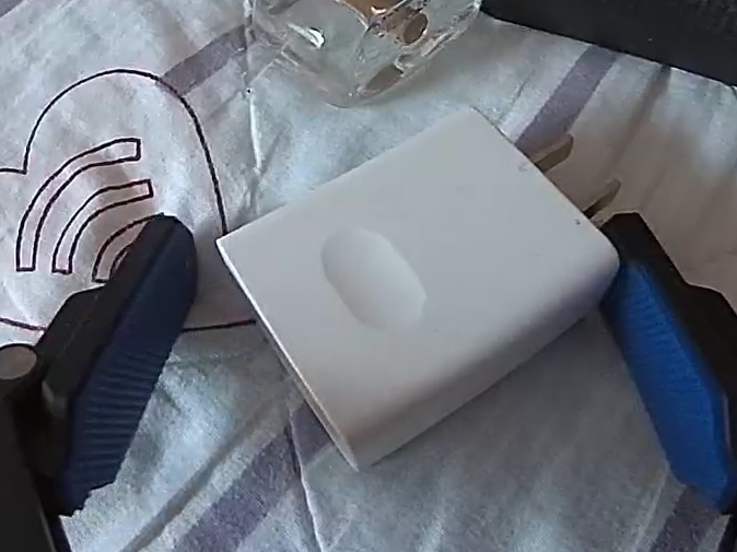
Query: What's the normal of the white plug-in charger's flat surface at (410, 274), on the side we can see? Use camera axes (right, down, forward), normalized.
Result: (-0.02, -0.39, -0.92)
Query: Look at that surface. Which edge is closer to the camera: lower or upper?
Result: lower
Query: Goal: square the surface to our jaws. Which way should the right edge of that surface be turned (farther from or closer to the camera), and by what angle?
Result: 0 degrees
